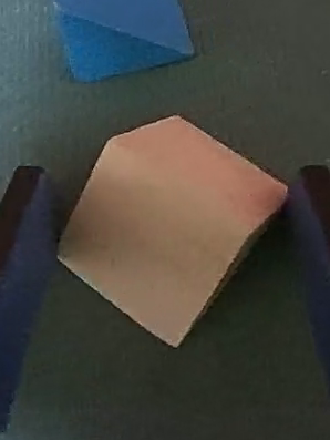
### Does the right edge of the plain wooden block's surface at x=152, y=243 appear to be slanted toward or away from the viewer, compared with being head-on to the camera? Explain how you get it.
Normal (right, down, forward): (-0.41, 0.24, -0.88)
Result: Toward

